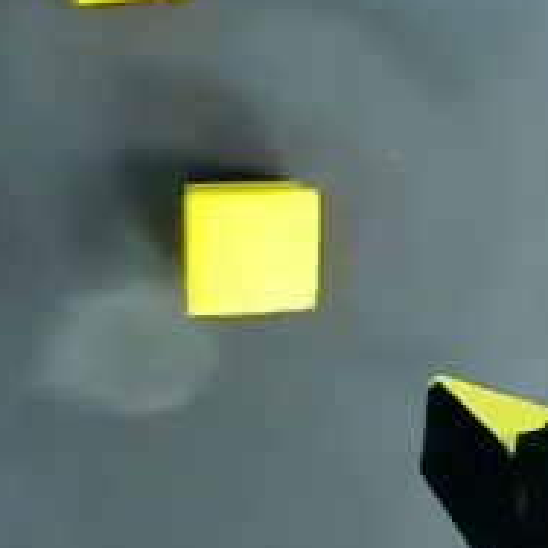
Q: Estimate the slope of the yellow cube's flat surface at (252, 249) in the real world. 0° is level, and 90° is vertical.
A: 2°.
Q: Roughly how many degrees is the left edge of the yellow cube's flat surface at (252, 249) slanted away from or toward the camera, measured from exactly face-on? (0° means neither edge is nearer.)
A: 9° toward the camera.
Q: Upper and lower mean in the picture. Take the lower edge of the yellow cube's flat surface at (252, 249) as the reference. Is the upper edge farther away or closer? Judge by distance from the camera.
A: Closer.
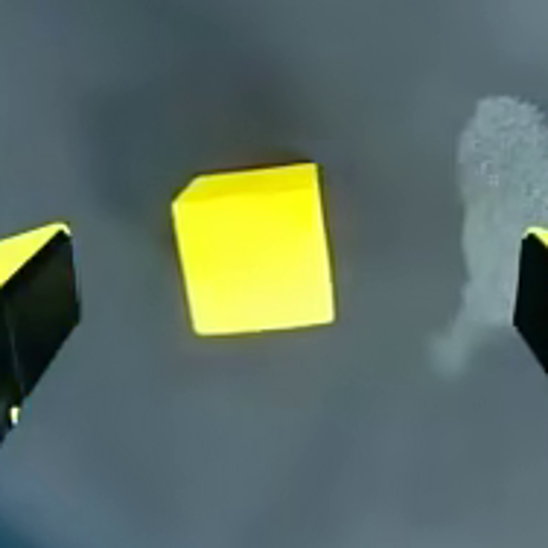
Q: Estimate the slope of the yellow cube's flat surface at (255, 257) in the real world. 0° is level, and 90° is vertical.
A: 2°.
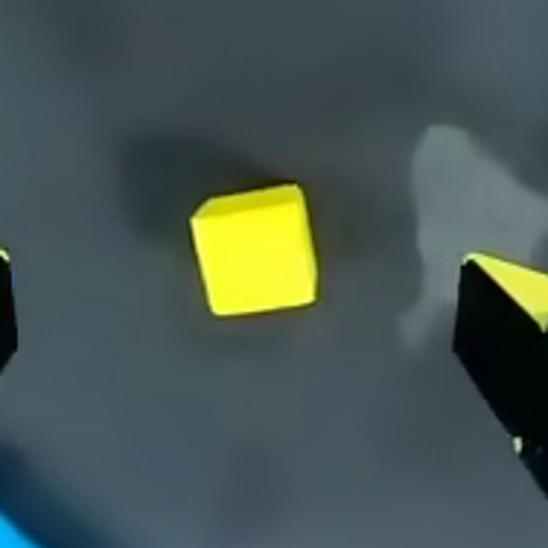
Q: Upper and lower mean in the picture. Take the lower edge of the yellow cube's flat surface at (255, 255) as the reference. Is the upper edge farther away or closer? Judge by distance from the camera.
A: Closer.
